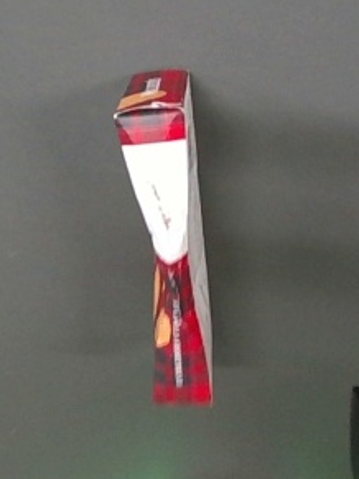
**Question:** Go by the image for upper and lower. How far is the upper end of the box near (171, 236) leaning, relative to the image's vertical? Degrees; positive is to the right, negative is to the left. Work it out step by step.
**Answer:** Ends: upper (150, 72); lower (193, 405)
Result: -7

